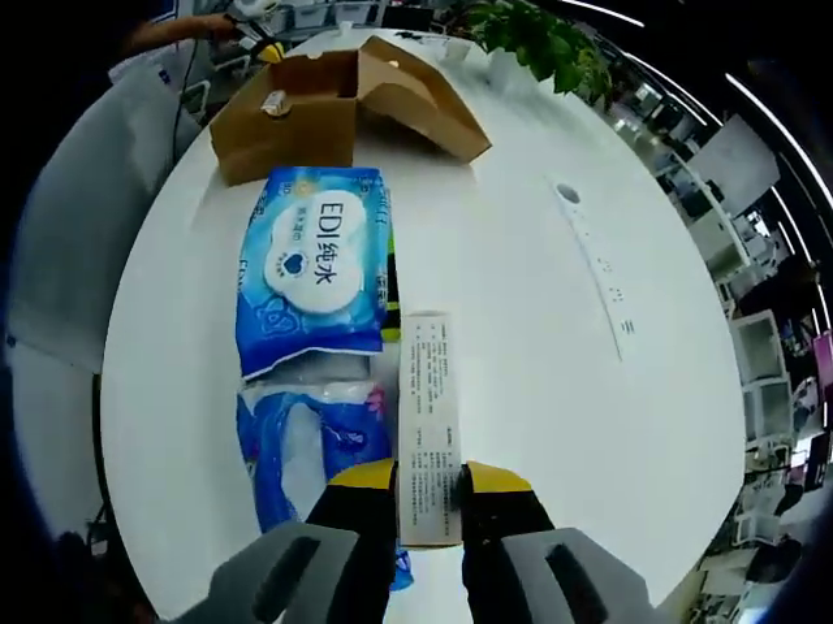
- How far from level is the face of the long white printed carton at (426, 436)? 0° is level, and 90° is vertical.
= 12°
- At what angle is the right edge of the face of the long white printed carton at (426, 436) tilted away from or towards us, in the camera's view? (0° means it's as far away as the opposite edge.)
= 4° away
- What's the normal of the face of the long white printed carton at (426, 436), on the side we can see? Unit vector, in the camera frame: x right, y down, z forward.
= (0.03, -0.54, -0.84)
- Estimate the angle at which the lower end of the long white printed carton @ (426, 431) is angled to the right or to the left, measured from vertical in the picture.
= 1° right
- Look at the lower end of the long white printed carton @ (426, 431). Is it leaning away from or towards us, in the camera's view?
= towards
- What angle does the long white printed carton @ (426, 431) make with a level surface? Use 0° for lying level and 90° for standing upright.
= 9°
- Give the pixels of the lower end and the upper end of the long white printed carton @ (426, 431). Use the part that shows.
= (429, 549) and (424, 312)
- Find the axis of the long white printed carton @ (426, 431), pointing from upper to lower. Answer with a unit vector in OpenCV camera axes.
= (0.00, 0.84, -0.55)
